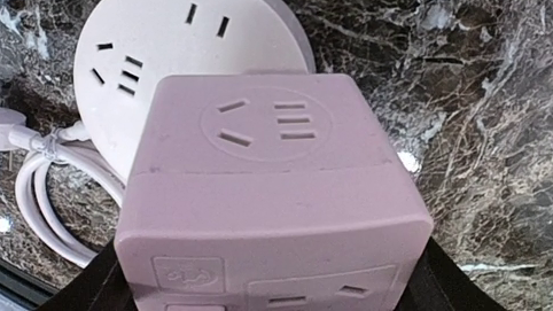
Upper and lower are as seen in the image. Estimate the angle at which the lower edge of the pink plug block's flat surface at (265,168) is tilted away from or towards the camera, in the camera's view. 47 degrees towards
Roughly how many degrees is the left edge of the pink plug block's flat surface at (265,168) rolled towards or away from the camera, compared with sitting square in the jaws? 3 degrees towards
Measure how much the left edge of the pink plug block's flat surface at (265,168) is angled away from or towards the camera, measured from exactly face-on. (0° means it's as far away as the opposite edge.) 3 degrees towards
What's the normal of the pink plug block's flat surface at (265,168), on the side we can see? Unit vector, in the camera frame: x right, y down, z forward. x=0.05, y=-0.75, z=-0.66
